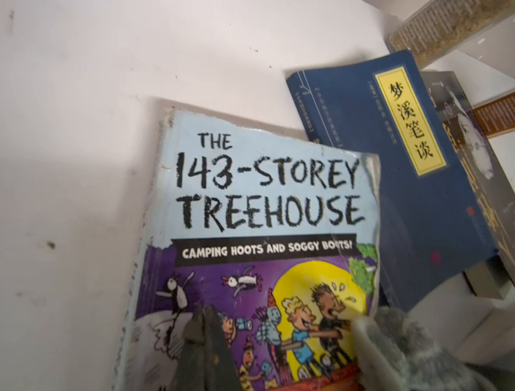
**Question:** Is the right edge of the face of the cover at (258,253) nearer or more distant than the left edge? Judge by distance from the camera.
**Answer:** more distant

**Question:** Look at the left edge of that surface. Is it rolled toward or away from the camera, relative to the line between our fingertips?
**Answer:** toward the camera

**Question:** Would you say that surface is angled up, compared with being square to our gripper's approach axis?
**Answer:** yes

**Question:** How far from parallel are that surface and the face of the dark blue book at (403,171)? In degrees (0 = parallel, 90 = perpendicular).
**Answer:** 1°

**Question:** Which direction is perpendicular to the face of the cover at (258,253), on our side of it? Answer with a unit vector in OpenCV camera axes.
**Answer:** [0.48, -0.15, -0.86]

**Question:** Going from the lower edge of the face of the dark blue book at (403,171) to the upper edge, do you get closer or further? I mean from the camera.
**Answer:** further

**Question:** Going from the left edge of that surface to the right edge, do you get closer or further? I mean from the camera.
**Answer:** further

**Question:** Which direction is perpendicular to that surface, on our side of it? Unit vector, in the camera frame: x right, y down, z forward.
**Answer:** [0.48, -0.17, -0.86]

